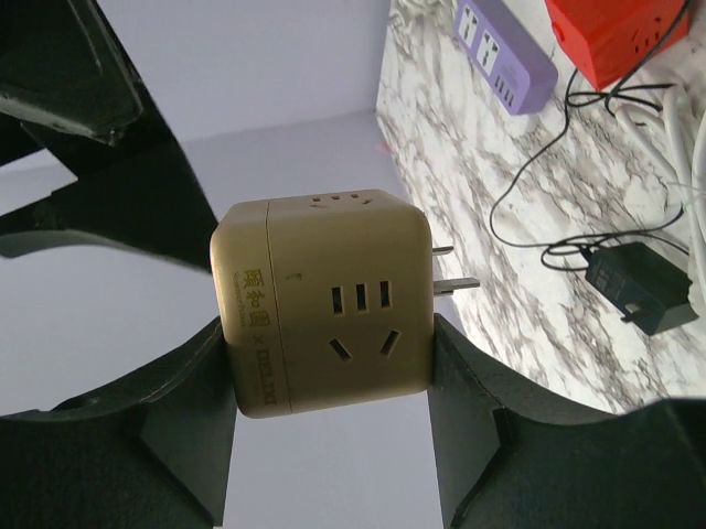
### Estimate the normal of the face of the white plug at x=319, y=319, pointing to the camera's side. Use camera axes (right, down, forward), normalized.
(0.16, 0.25, -0.96)

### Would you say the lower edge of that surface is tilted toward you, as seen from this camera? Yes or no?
no

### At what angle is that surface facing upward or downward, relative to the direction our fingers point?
35 degrees up

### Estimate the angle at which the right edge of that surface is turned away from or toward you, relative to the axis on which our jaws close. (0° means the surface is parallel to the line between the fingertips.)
9 degrees away

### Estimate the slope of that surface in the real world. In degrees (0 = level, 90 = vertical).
86 degrees

